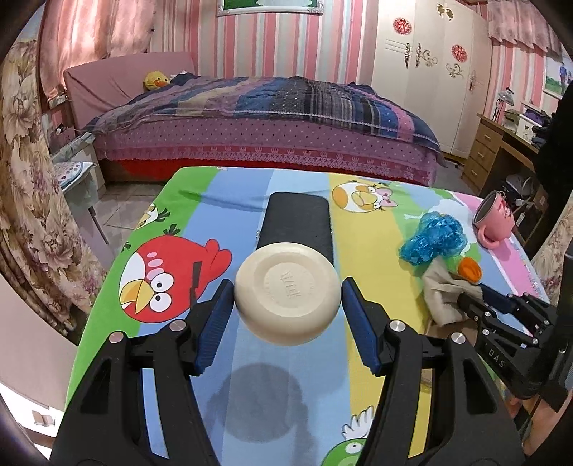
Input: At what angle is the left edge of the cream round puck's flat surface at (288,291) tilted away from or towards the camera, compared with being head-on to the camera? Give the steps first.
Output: Normal (right, down, forward): [0.11, -0.64, -0.76]
Result: 7 deg towards
